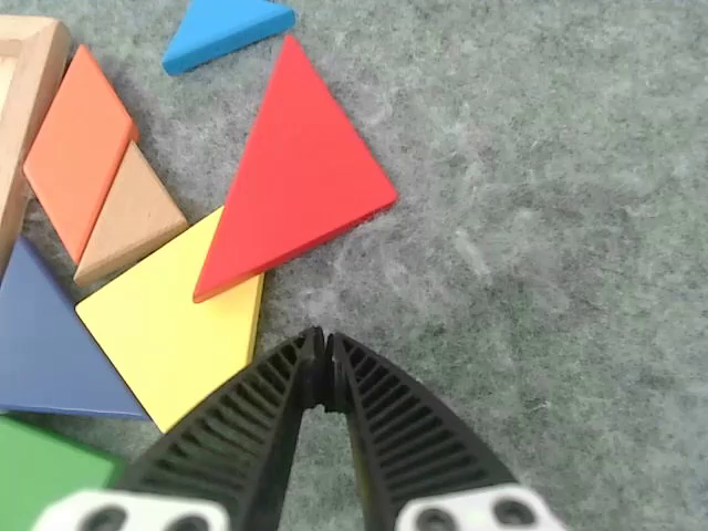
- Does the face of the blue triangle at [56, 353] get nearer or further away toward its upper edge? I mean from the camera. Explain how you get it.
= Normal (right, down, forward): [0.05, -0.31, -0.95]
Result: further away
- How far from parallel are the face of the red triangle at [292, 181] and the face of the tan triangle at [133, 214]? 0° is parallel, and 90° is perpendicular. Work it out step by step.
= Normal (right, down, forward): [0.13, -0.32, -0.94]
Other normal: [0.05, -0.30, -0.95]
Result: 5 degrees
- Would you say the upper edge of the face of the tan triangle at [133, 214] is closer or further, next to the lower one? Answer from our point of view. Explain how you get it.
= Normal (right, down, forward): [0.05, -0.30, -0.95]
Result: further
